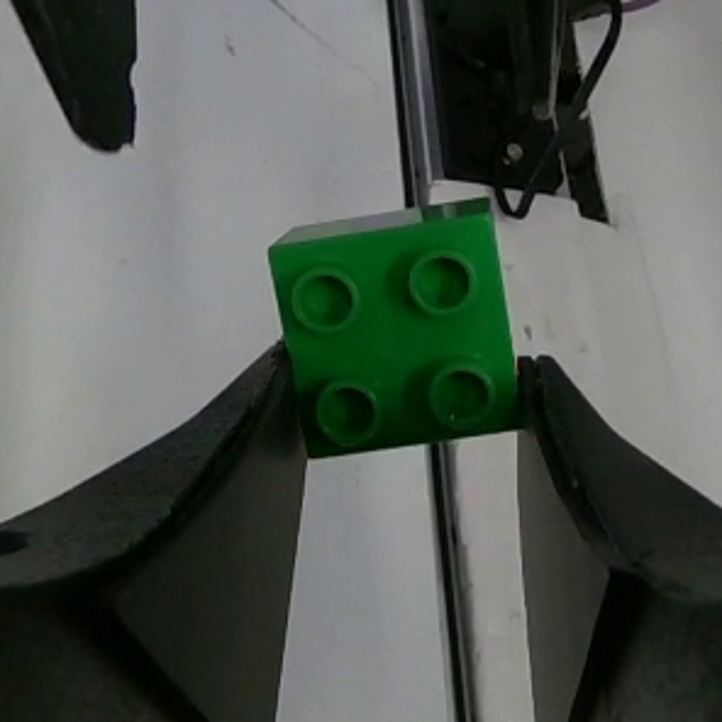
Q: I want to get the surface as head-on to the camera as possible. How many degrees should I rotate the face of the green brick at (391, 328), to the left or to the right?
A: turn it 6 degrees right
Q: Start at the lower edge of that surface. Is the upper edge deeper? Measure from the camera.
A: no
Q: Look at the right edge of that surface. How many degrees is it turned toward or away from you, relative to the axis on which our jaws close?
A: 2 degrees toward
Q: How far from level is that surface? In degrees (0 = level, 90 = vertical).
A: 44 degrees
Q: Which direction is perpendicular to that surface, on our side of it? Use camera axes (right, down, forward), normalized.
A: x=-0.13, y=0.24, z=-0.96
